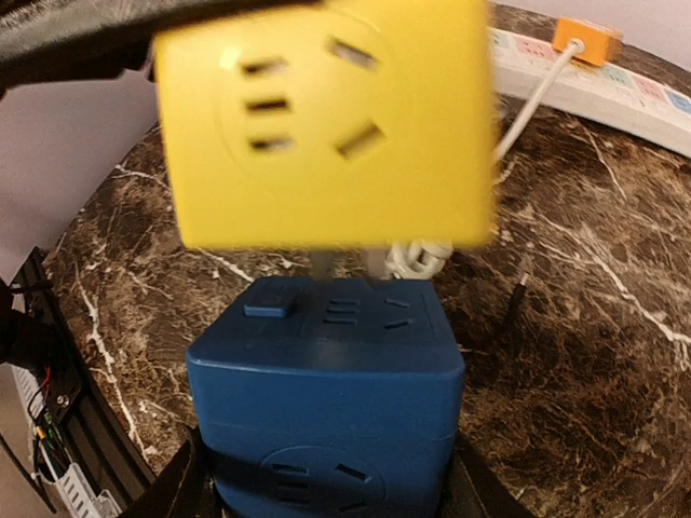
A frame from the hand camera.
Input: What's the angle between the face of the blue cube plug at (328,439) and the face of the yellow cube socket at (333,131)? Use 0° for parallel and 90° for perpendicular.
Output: 10 degrees
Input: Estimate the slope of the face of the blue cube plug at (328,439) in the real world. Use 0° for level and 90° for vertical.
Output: 41 degrees
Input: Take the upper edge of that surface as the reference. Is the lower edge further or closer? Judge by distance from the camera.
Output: further
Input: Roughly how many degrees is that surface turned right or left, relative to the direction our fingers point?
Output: 4 degrees left
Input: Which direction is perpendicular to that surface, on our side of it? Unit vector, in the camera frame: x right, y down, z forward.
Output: x=-0.05, y=0.22, z=-0.97
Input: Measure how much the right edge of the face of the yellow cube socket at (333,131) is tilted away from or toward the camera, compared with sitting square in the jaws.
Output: 9 degrees toward
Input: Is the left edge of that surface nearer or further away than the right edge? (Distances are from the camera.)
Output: further away
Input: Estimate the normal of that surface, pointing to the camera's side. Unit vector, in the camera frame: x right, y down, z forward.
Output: x=-0.13, y=0.37, z=-0.92
